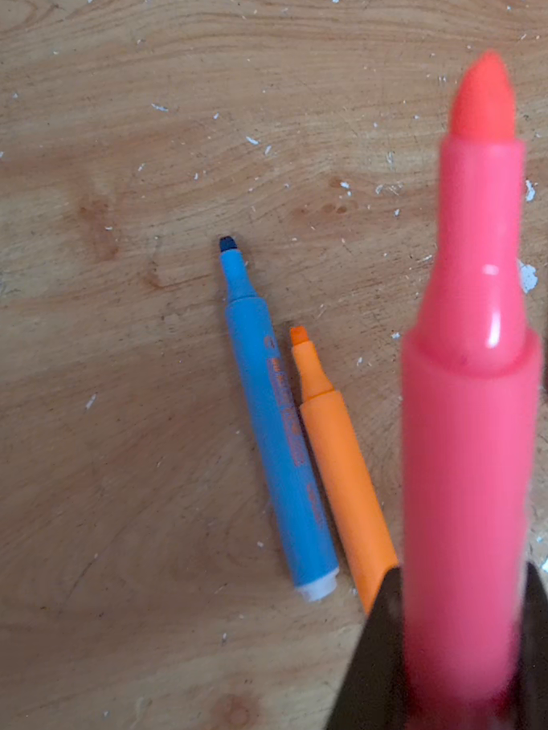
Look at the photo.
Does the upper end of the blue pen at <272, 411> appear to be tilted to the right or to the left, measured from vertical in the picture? Left
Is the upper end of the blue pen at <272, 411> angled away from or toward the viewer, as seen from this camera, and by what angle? Away by 7 deg
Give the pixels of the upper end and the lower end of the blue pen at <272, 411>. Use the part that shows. <227, 236> and <320, 598>
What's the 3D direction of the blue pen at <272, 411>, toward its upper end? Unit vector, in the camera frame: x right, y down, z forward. x=-0.27, y=-0.94, z=0.19
